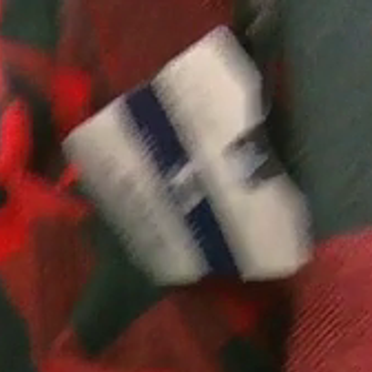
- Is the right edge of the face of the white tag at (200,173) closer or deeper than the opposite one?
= closer
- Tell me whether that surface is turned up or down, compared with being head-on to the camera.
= down
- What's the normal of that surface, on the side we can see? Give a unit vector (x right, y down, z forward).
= x=-0.76, y=0.46, z=-0.45
